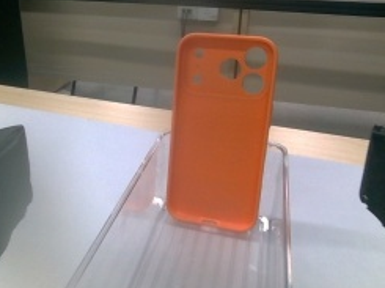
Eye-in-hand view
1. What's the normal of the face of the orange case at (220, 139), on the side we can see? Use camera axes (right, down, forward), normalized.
x=-0.18, y=0.23, z=-0.96
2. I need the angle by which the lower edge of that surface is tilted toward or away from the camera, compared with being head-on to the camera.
13 degrees away from the camera
